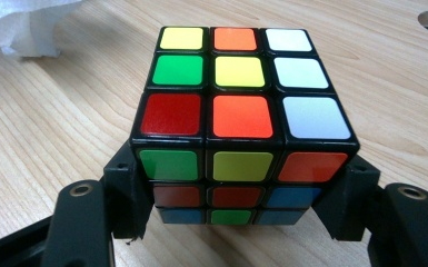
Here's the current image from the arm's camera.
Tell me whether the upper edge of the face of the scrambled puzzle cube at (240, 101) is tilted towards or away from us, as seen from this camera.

Away.

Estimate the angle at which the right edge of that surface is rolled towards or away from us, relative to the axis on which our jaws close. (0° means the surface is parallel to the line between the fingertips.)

0°.

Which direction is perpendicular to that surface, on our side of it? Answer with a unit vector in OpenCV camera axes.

x=0.04, y=-0.58, z=-0.82

